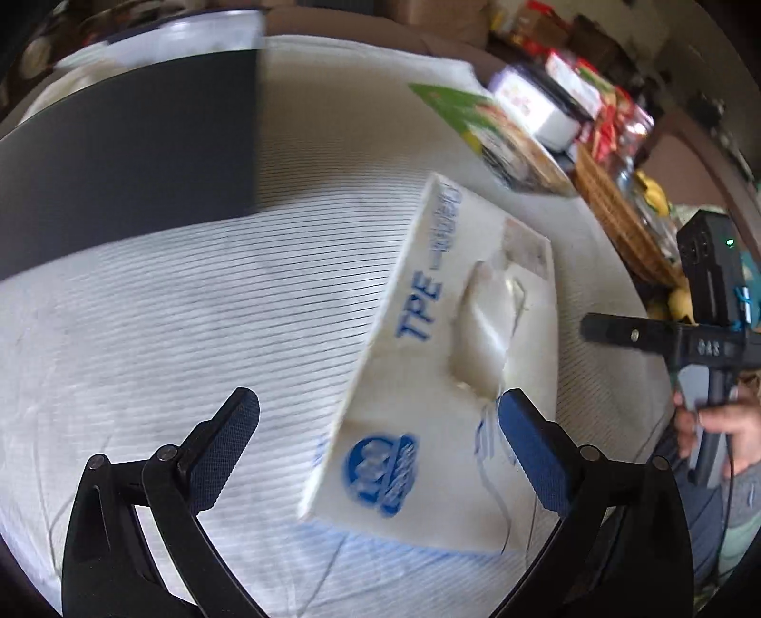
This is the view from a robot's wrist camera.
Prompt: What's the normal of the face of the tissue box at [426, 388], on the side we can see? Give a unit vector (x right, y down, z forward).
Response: [0.31, -0.44, -0.84]

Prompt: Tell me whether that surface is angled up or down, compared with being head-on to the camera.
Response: Up

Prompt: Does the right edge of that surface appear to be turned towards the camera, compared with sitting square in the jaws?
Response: No

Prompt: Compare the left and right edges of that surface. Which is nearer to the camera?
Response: The left edge

